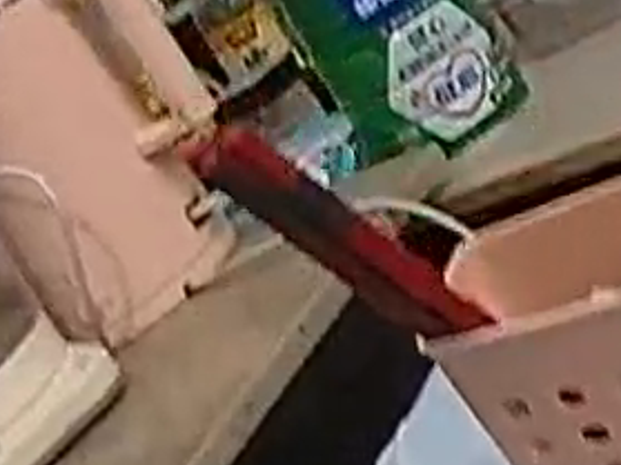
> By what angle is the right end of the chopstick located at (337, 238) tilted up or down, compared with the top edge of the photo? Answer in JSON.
{"direction": "down", "degrees": 37}
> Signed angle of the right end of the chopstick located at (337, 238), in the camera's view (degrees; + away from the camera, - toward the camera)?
16
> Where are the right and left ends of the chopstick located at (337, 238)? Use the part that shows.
(477, 342) and (200, 131)
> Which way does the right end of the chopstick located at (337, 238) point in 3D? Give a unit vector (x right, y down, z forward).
[0.78, 0.57, 0.26]
